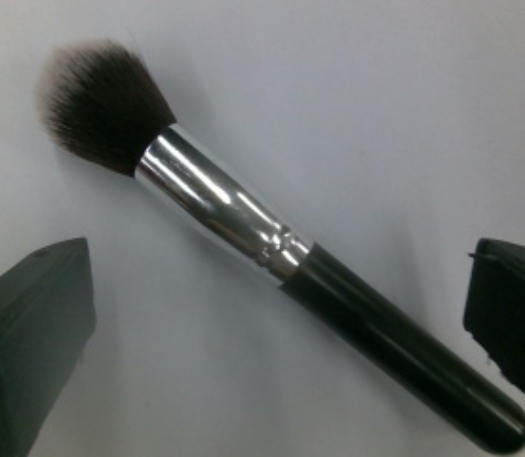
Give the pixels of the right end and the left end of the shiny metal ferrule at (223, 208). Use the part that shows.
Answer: (294, 269) and (150, 146)
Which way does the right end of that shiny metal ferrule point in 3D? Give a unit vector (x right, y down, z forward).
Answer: (0.76, 0.65, 0.09)
